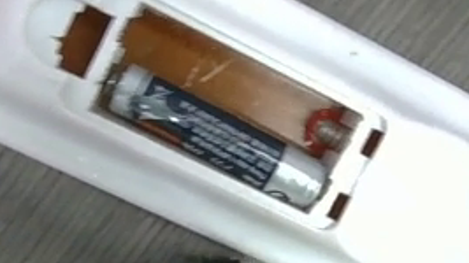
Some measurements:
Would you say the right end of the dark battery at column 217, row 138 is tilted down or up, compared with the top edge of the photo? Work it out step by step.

Ends: right column 320, row 195; left column 112, row 81
Result: Down.

